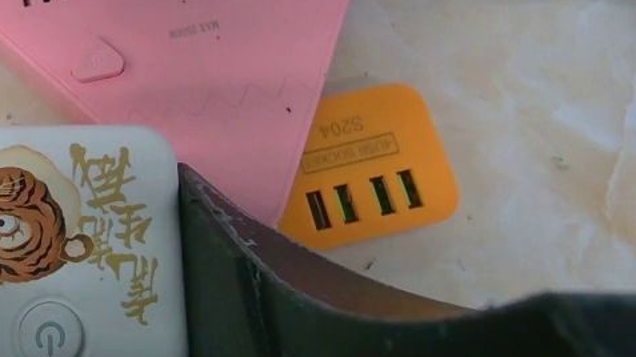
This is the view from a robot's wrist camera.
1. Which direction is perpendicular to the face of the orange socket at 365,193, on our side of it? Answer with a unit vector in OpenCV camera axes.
(0.36, 0.13, -0.92)
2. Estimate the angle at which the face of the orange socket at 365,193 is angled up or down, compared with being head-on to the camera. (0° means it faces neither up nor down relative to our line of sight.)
down by 10 degrees
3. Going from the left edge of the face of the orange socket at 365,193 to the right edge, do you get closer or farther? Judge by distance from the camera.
farther
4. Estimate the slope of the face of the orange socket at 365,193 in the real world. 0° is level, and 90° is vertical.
15 degrees
